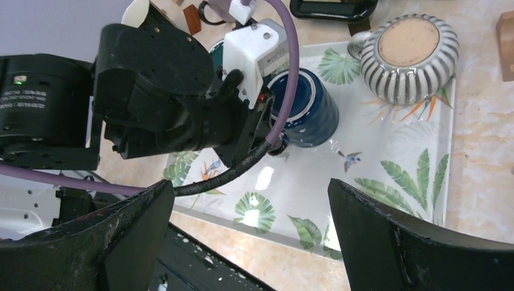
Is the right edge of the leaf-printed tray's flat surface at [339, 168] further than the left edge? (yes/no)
No
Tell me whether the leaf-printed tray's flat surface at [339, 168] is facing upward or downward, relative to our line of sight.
Upward
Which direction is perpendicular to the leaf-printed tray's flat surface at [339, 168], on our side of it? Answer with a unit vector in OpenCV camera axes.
(-0.47, -0.26, -0.84)
